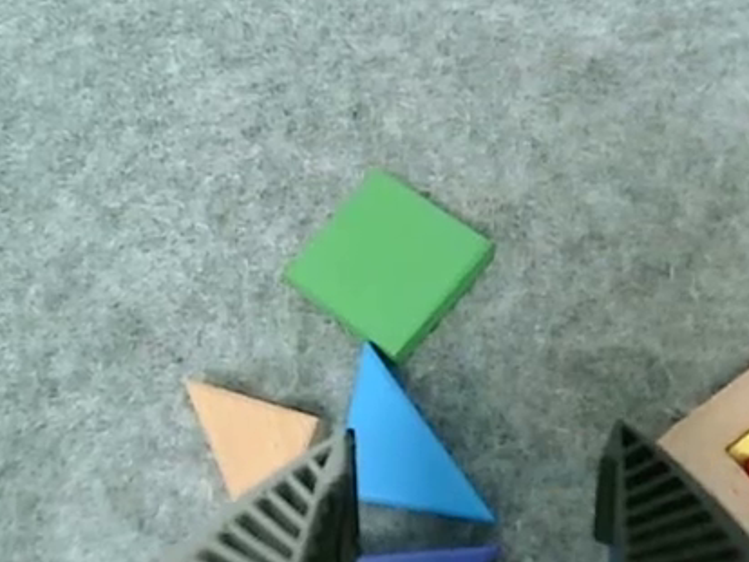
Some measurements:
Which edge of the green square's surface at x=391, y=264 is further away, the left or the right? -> the left edge
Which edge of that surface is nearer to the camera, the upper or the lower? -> the lower edge
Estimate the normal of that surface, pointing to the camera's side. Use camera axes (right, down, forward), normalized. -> x=-0.20, y=-0.37, z=-0.91
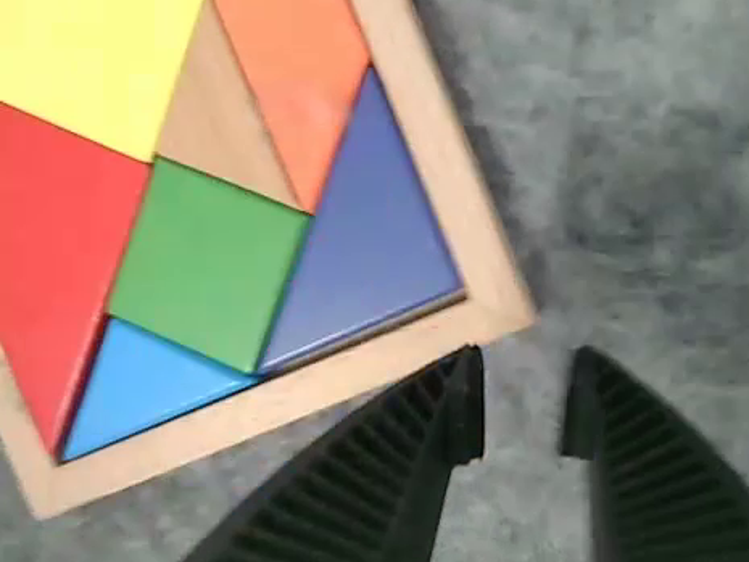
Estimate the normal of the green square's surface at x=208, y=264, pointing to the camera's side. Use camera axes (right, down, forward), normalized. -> x=-0.31, y=0.11, z=-0.94
